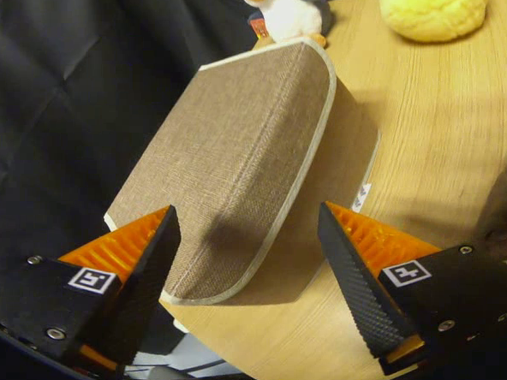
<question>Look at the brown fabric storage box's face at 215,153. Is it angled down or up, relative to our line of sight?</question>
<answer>Up</answer>
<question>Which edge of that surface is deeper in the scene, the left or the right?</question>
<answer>The left edge</answer>
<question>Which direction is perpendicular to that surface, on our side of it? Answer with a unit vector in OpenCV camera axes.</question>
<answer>(-0.64, -0.33, -0.70)</answer>
